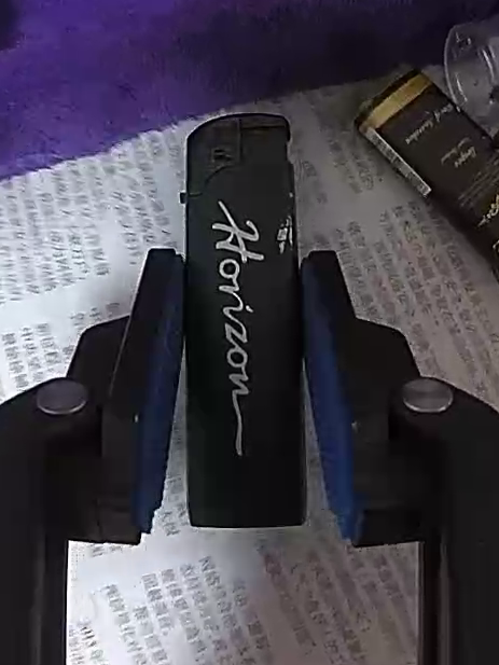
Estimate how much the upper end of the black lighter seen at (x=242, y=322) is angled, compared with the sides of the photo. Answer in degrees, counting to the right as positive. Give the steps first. Ends: upper (x=238, y=113); lower (x=246, y=529)
Result: -1
